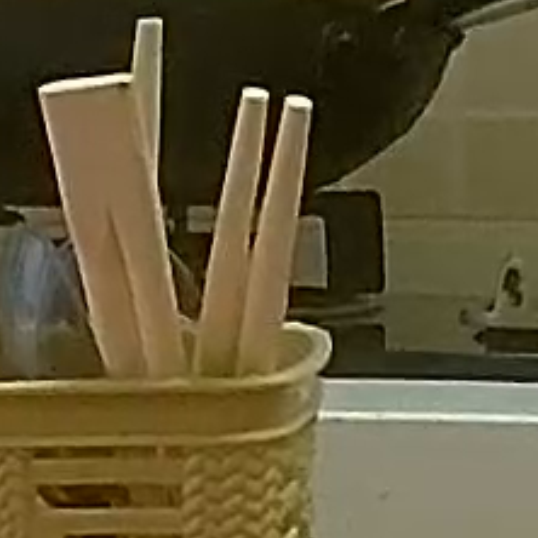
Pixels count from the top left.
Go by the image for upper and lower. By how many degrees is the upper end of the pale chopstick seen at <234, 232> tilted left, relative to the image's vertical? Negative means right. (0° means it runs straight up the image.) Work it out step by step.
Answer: Ends: upper <255, 88>; lower <212, 377>
Result: -8
